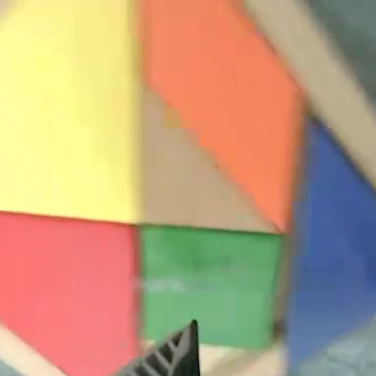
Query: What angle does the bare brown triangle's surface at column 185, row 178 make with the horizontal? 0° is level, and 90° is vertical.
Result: 4 degrees
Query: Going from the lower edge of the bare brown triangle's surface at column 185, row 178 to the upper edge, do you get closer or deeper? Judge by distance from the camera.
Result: Closer
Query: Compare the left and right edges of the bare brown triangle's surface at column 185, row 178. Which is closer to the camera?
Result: Right
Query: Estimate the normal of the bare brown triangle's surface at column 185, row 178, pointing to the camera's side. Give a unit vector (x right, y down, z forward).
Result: [-0.13, 0.39, -0.91]
